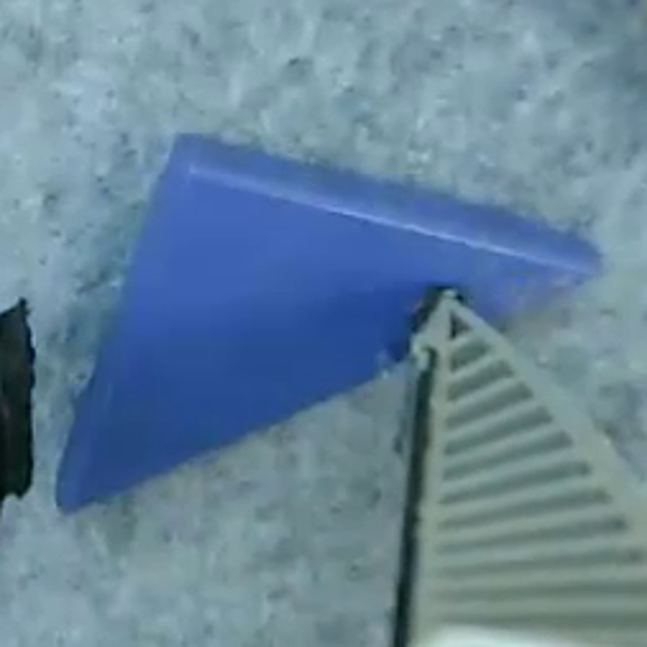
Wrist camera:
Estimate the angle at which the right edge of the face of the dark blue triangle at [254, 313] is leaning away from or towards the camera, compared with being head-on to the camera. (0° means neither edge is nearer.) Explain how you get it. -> Normal (right, down, forward): x=0.16, y=0.50, z=-0.85
Result: 7 degrees away
